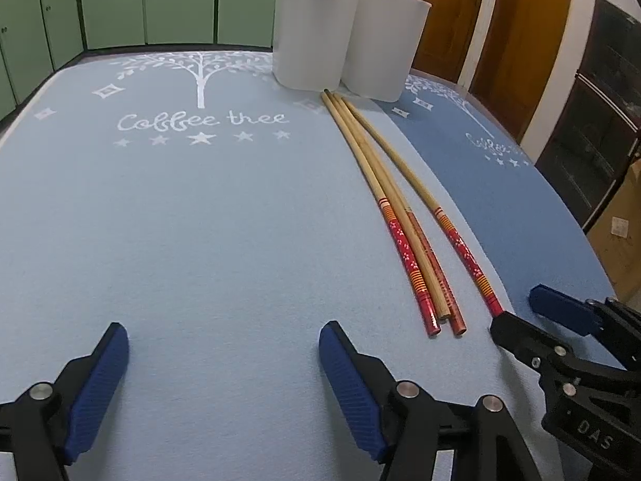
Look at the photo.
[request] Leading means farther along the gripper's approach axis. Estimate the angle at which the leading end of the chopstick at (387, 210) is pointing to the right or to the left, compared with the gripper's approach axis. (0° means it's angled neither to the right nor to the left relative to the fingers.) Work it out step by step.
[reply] Ends: upper (321, 93); lower (435, 335)
Axis, lower to upper (right, down, forward): [-0.21, -0.78, 0.59]
Fingers: [-0.30, -0.26, 0.92]
Result: 2 deg left
